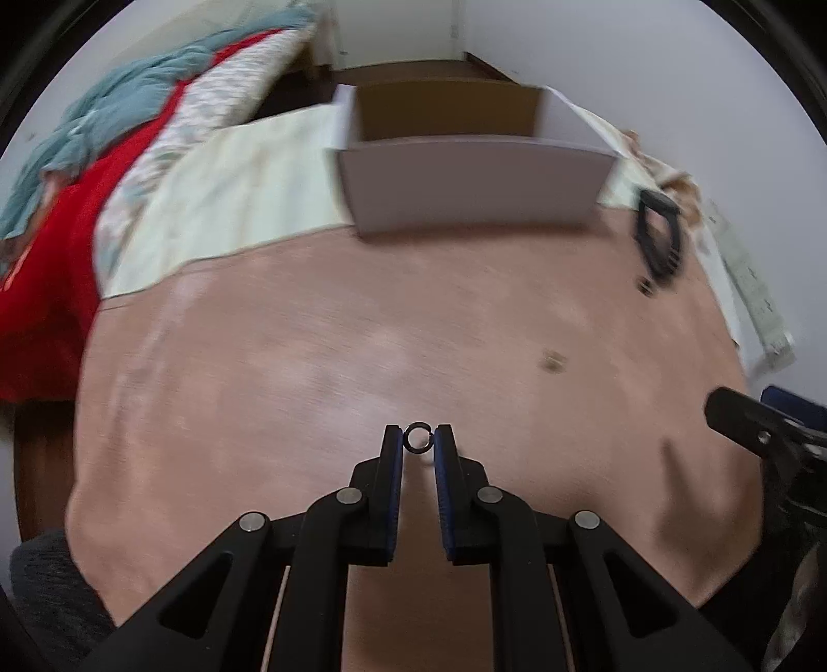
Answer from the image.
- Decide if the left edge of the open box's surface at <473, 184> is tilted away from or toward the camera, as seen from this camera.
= Toward
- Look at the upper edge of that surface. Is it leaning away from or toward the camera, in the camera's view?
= Toward
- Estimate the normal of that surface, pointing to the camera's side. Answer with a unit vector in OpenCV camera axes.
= [0.11, 0.90, -0.42]
